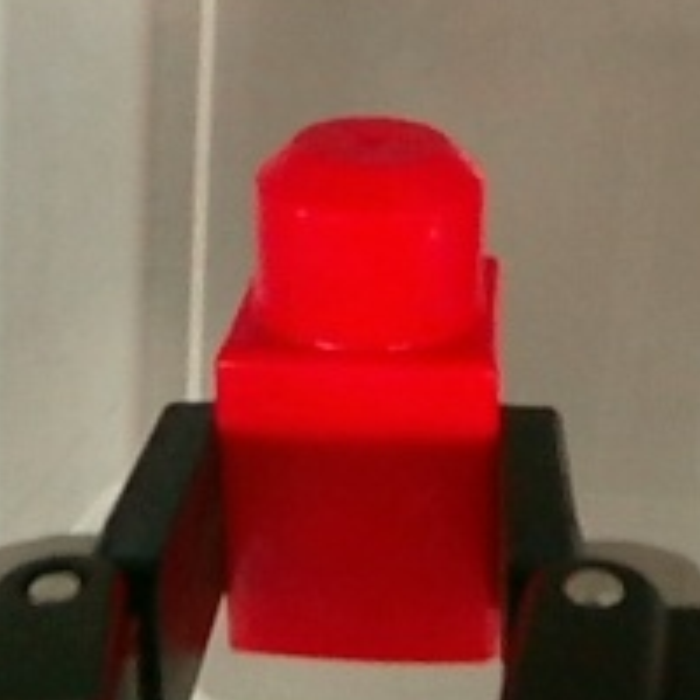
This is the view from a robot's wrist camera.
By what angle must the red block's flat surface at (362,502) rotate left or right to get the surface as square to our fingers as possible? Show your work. Normal (right, down, forward): [-0.12, 0.35, -0.93]
Fingers: [0.07, -0.32, 0.95]
Result: turn it right by 3°
